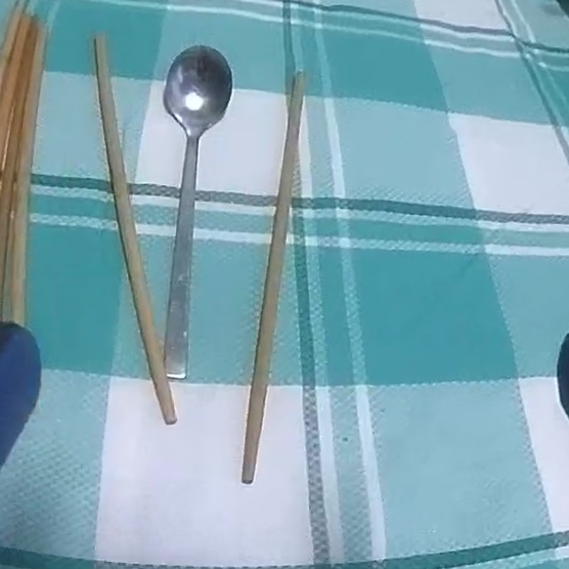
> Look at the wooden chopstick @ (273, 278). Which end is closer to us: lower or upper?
the lower end
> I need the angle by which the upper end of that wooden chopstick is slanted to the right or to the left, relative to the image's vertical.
to the right by 8 deg
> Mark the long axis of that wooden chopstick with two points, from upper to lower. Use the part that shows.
(301, 71) and (246, 483)
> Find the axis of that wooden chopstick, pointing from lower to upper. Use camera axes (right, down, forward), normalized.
x=0.10, y=-0.84, z=0.54
